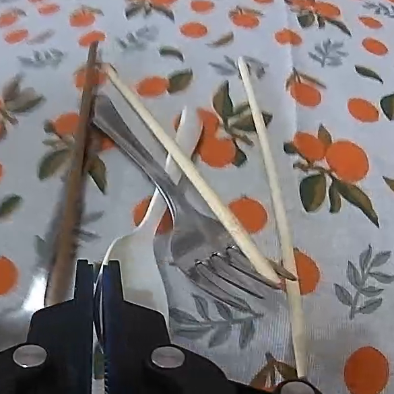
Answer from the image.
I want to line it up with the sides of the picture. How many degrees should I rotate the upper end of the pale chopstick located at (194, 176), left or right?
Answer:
Turn it right by 38 degrees
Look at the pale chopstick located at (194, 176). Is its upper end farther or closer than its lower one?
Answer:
Farther
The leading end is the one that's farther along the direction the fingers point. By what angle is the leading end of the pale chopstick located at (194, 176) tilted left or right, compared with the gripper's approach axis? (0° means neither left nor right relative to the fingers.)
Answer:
Left by 25 degrees
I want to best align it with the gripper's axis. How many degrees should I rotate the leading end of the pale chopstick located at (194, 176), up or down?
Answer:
Turn it down by 30 degrees
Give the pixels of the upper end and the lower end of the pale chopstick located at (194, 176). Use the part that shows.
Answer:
(104, 65) and (280, 291)
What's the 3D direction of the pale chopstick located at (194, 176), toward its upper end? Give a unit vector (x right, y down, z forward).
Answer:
x=-0.52, y=-0.69, z=0.51
